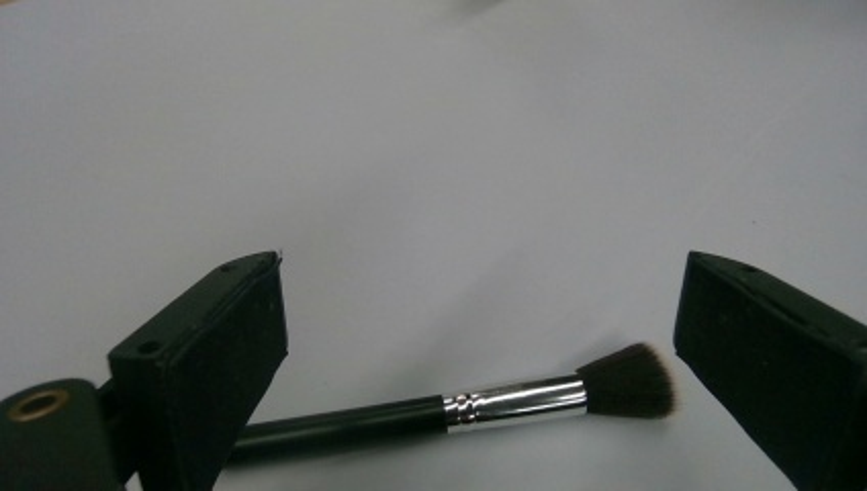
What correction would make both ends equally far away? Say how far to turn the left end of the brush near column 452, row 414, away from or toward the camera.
turn it away from the camera by 4°
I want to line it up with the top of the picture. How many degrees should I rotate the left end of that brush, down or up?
turn it up by 9°
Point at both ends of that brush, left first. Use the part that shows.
column 230, row 447 and column 670, row 379
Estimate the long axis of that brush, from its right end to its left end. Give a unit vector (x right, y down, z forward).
(-0.99, 0.13, -0.06)
